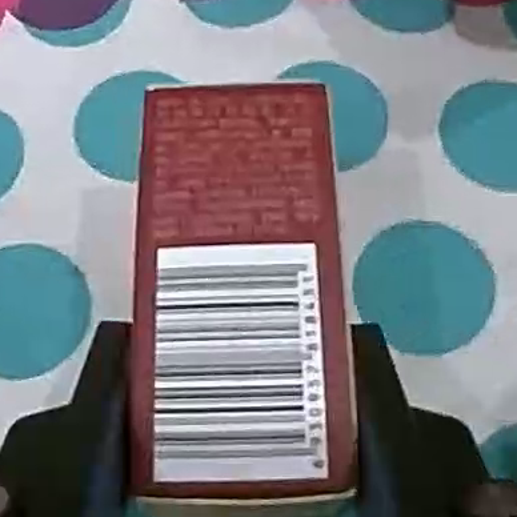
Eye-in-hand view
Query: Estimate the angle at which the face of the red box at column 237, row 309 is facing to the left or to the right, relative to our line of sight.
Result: 2 degrees left
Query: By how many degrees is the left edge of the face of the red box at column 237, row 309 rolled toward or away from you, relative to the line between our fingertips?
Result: 2 degrees away
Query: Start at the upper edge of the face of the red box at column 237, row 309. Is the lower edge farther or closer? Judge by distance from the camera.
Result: closer
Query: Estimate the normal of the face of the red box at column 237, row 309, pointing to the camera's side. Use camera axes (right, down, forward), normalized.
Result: x=0.00, y=-0.38, z=-0.93
